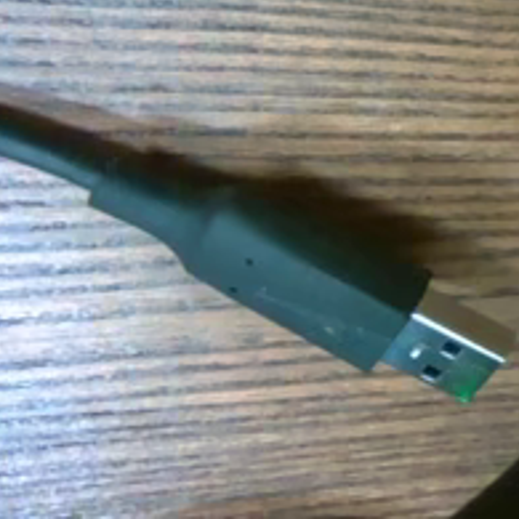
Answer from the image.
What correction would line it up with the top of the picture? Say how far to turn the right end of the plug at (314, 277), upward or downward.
Turn it 28 degrees up.
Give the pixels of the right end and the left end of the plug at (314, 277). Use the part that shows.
(497, 373) and (107, 169)
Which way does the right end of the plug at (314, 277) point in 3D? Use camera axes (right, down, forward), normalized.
[0.85, 0.53, -0.01]
